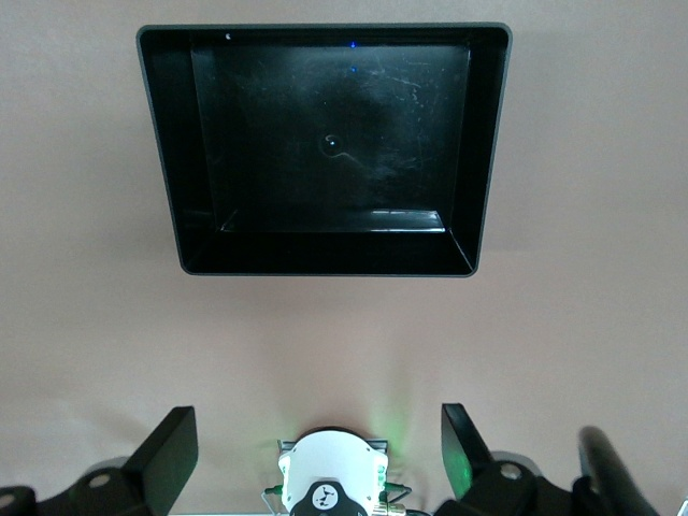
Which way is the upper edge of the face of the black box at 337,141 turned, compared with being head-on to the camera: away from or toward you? Toward me.
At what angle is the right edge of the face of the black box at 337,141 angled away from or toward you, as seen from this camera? Toward me by 4°.
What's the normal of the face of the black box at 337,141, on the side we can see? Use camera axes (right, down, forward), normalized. x=-0.04, y=0.45, z=-0.89
